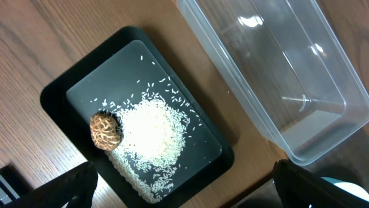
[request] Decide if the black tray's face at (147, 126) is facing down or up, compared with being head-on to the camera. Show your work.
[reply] Normal (right, down, forward): (0.06, 0.07, -1.00)
Result: Down
